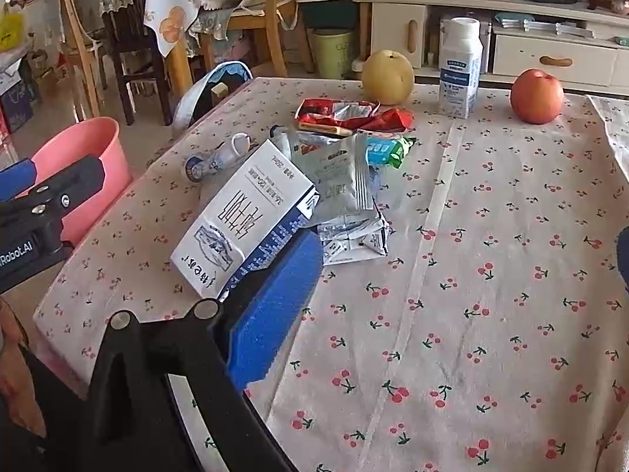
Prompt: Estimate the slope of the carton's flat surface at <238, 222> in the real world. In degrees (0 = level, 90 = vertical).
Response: 40°

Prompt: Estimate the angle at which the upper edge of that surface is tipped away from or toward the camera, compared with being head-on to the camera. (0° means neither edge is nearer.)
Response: away from the camera by 7°

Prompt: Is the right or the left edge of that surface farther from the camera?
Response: the left edge

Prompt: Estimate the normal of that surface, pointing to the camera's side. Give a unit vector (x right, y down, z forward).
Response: [-0.16, -0.07, -0.98]

